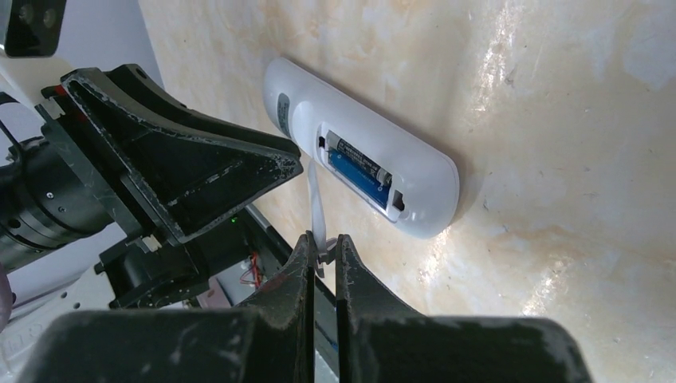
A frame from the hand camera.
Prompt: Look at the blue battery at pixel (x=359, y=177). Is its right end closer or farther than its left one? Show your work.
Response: Ends: right (x=390, y=202); left (x=328, y=152)
Axis, left to right (right, down, forward): [0.61, 0.54, -0.58]
Result: Closer.

